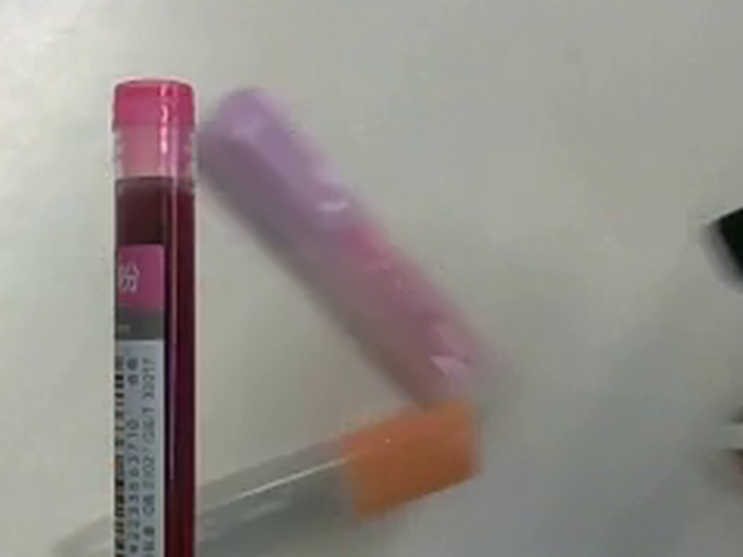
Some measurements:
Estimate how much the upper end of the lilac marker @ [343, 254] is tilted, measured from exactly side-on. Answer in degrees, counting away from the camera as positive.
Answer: -16
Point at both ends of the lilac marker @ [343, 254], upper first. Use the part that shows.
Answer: [211, 113] and [471, 394]
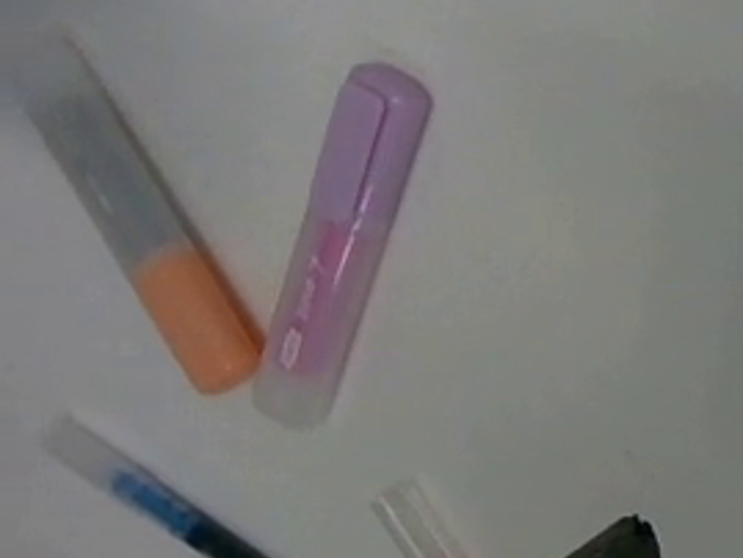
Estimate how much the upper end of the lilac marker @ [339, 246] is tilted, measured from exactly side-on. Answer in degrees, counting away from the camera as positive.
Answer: -26
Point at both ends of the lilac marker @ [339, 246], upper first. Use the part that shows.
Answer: [395, 68] and [284, 425]
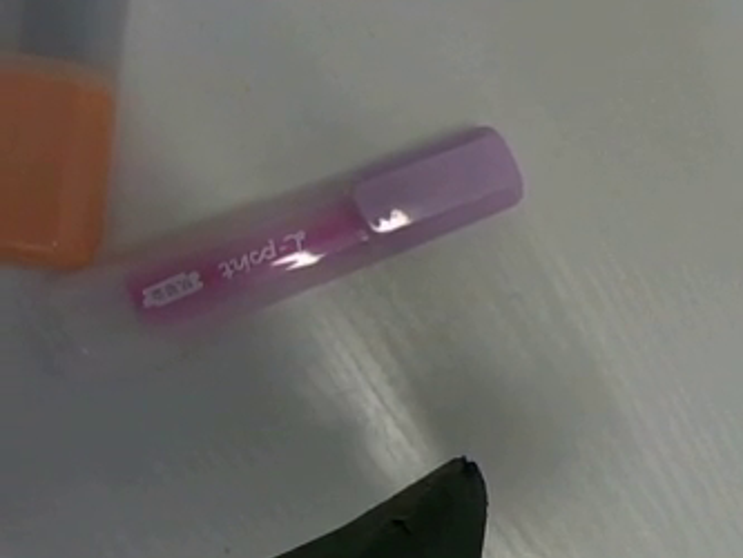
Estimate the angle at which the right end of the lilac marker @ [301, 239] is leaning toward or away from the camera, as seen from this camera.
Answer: 1 degree away
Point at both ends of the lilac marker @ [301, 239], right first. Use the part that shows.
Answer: [514, 158] and [47, 335]
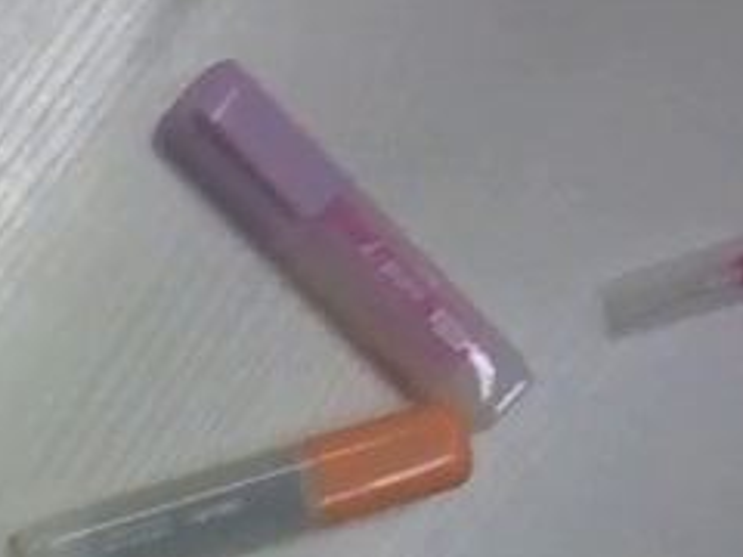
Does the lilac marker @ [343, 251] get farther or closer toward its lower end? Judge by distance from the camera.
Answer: farther
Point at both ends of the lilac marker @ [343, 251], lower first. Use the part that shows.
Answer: [503, 414] and [185, 91]
